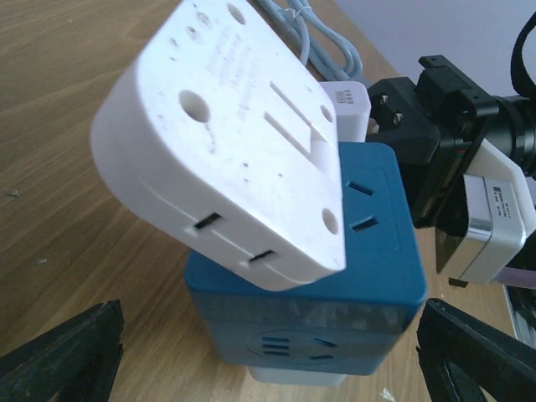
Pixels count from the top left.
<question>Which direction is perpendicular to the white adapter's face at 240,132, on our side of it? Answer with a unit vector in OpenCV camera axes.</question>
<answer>[0.72, -0.39, -0.58]</answer>
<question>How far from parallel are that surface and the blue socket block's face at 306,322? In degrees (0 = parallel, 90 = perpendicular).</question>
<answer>86°</answer>
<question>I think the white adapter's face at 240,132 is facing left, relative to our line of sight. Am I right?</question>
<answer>no</answer>
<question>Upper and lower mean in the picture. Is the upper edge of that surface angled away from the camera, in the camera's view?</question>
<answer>yes</answer>
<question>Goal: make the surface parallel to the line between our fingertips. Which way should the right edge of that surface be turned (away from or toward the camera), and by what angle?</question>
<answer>turn it toward the camera by 46°</answer>
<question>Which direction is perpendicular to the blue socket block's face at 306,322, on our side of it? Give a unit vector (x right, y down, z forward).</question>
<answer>[-0.08, 0.71, -0.70]</answer>
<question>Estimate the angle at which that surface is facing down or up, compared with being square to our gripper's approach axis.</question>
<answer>down by 20°</answer>
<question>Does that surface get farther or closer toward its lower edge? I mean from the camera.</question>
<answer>farther</answer>
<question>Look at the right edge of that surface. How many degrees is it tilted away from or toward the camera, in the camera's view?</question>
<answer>toward by 2°</answer>
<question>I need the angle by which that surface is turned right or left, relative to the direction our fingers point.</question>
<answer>left by 5°</answer>
